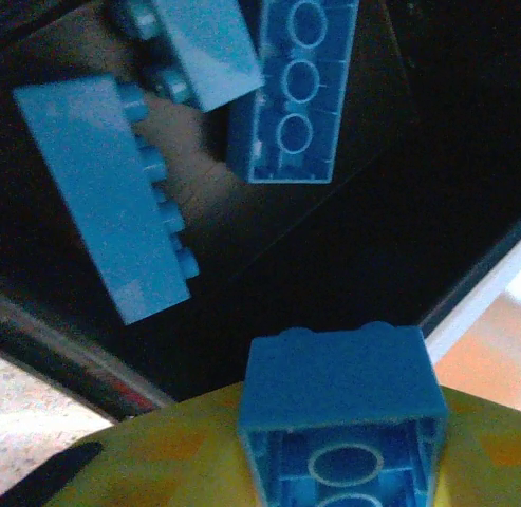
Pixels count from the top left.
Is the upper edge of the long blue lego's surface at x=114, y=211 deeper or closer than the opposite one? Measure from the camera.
Closer
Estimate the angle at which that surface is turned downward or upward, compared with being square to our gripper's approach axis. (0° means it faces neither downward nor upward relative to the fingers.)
Down by 3 degrees
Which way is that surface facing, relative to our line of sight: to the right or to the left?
Right
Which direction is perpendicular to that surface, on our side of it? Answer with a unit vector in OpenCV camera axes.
x=0.44, y=0.40, z=-0.80
